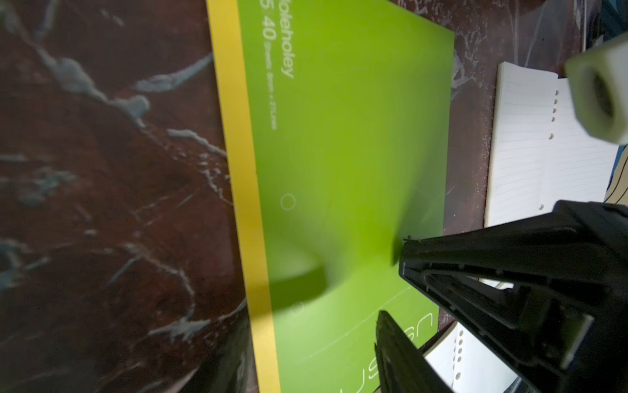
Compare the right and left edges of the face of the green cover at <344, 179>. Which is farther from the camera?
Right
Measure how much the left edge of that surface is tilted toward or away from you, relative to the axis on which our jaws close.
32° toward
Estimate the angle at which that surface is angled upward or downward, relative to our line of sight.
6° down
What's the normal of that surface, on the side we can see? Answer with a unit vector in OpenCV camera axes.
(0.53, 0.14, -0.84)
